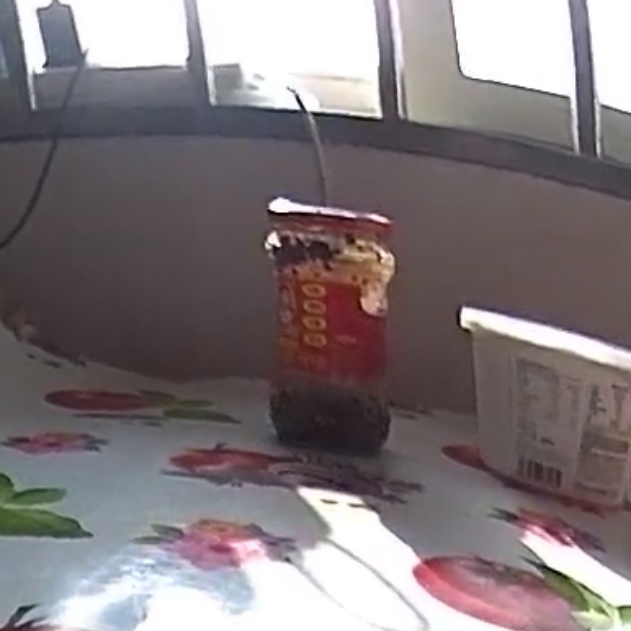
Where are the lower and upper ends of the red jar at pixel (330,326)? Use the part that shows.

(325,451) and (330,203)

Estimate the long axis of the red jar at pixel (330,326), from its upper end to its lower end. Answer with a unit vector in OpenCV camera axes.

[-0.08, 0.99, 0.10]

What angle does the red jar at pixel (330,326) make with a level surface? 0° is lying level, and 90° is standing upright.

88 degrees.

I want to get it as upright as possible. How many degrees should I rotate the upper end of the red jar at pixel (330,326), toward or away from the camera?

Turn it 1 degree away from the camera.

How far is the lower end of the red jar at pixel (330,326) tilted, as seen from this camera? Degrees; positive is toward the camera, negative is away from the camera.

-6

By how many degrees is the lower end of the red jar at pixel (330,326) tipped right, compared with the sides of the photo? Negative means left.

-1

